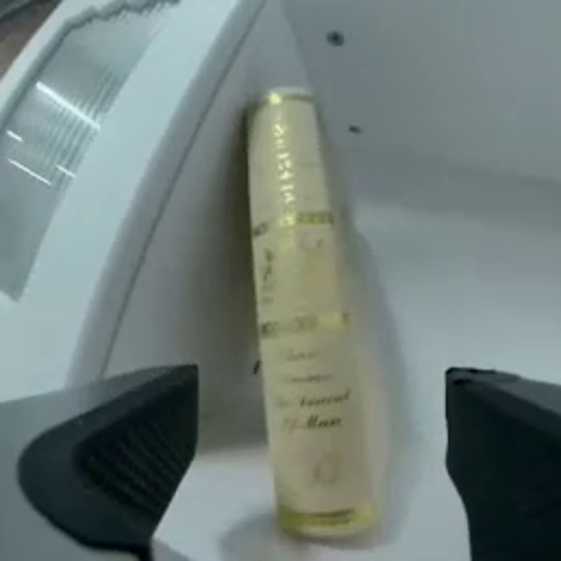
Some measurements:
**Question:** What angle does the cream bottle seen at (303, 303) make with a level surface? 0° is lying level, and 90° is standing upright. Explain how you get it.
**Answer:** Ends: upper (280, 89); lower (332, 537)
Axis, lower to upper (right, down, forward): [-0.09, -0.97, 0.21]
Up: [-0.28, 0.95, -0.12]
Result: 68°.

